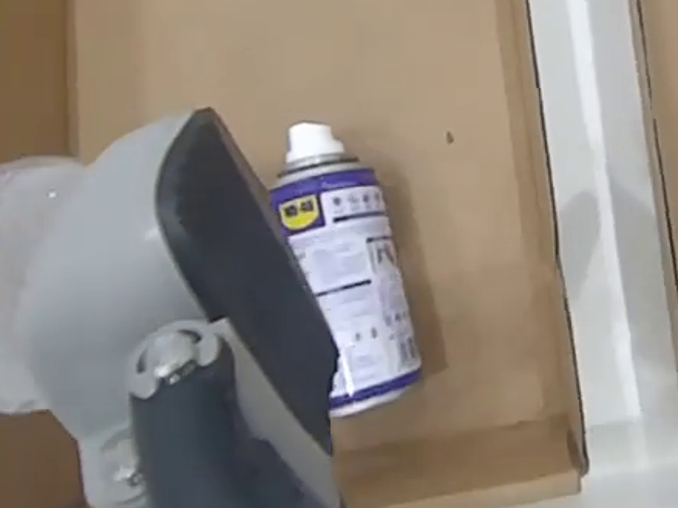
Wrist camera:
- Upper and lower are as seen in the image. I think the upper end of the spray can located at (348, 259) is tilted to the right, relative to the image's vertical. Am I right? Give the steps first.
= Ends: upper (302, 123); lower (396, 397)
Result: no
